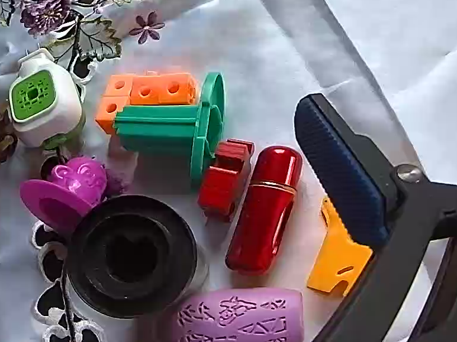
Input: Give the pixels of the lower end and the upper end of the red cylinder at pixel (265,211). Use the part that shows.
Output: (245,275) and (281,145)
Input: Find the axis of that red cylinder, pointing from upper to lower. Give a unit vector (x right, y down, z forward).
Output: [-0.24, 0.95, -0.19]
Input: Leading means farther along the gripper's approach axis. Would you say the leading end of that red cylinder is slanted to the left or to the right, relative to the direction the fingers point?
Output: To the right
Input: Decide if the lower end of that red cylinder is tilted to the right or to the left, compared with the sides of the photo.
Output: To the left
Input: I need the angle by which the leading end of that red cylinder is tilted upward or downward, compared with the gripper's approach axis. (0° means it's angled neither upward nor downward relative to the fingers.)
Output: Upward by 39 degrees
